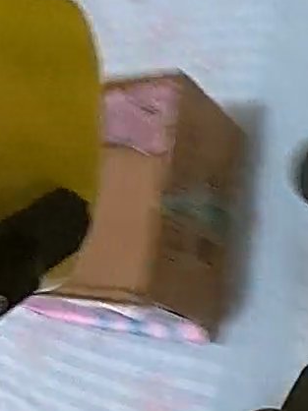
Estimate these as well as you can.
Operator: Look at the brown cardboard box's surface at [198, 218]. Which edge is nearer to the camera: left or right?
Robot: left
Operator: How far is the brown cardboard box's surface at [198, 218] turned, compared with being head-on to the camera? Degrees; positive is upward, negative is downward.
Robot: 1
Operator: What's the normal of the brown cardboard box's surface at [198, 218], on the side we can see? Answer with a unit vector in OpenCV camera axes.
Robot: (0.76, -0.02, -0.65)
